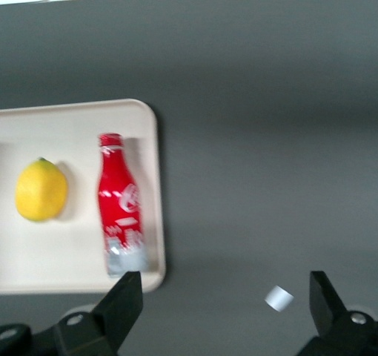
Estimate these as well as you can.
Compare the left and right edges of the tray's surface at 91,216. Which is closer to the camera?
Right.
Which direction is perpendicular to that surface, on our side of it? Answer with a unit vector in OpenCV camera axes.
[-0.24, -0.02, -0.97]
